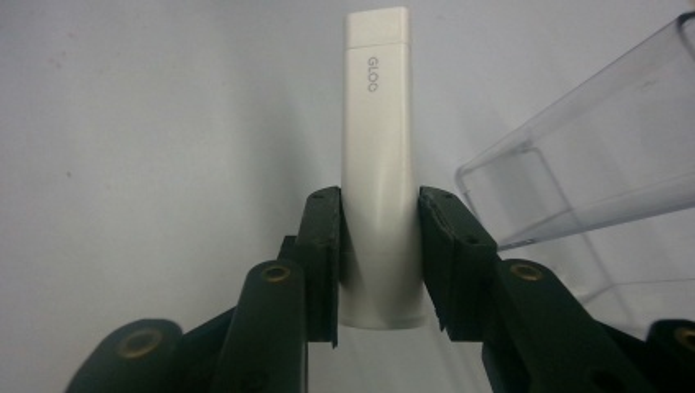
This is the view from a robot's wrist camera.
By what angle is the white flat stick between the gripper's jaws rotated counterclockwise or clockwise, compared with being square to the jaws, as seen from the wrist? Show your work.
Ends: upper (374, 9); lower (385, 328)
Axis, lower to upper (right, down, forward): (-0.03, -1.00, 0.07)
Fingers: (-0.01, -0.31, 0.95)
Result: 2° counterclockwise.
